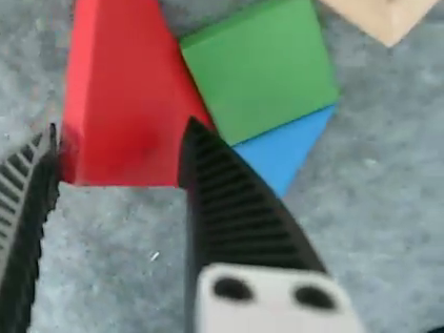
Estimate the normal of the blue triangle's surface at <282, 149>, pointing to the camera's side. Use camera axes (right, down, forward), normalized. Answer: [0.18, 0.54, -0.82]
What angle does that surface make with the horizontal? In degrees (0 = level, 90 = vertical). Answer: 4 deg
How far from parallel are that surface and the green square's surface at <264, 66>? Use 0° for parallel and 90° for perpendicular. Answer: 3 deg
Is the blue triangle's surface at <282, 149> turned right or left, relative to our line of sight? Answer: right
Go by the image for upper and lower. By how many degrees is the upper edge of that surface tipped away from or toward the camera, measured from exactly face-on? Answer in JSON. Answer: {"direction": "toward", "degrees": 32}
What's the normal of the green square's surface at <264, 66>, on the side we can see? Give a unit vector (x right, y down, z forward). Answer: [0.19, 0.58, -0.79]
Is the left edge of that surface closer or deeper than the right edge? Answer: closer
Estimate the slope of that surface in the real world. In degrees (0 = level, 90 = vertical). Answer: 2 deg
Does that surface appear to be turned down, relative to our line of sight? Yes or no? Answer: yes
